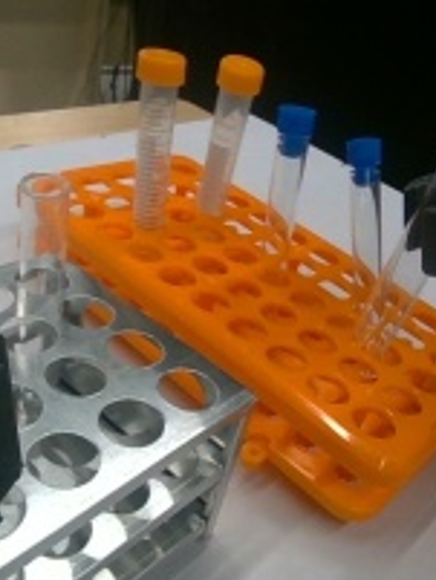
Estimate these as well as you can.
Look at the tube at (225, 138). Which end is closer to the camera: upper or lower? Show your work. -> Ends: upper (244, 56); lower (208, 214)
Axis, lower to upper (right, down, forward): (0.20, -0.74, -0.65)
Result: Upper
